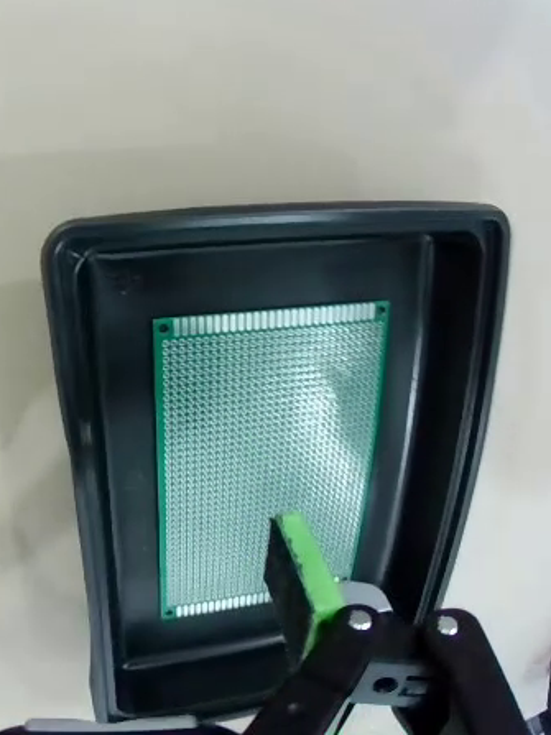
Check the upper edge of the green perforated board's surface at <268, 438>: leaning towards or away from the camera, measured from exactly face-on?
Towards
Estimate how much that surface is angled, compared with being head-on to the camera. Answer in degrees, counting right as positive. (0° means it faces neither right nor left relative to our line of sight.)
22
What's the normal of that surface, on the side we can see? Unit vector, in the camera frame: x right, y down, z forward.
x=0.36, y=0.35, z=-0.87
